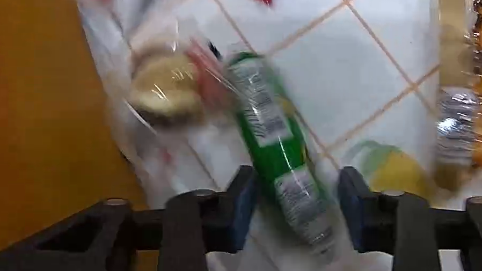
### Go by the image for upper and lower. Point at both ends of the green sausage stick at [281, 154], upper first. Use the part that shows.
[242, 51] and [322, 255]

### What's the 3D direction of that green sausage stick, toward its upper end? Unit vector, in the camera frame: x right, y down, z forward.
[-0.35, -0.93, 0.08]

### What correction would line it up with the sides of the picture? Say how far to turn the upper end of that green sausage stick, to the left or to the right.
turn it to the right by 22°

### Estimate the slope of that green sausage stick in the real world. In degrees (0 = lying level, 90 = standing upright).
2°

